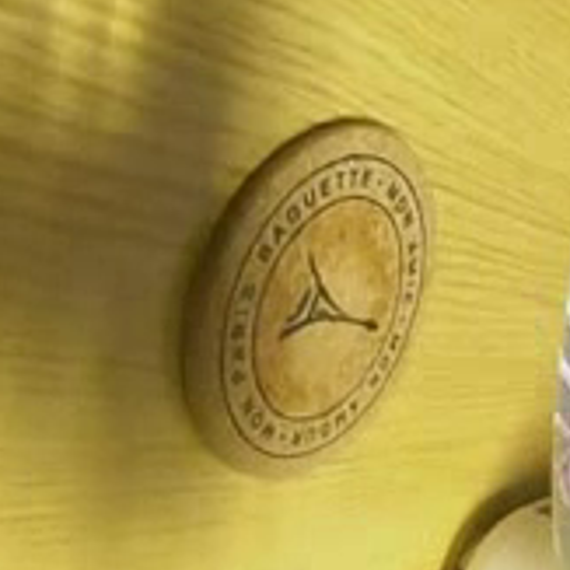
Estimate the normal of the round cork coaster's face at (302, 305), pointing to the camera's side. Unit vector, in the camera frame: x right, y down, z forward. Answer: (0.77, 0.22, -0.60)
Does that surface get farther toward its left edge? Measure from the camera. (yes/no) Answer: no
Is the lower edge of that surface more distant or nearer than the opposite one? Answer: more distant
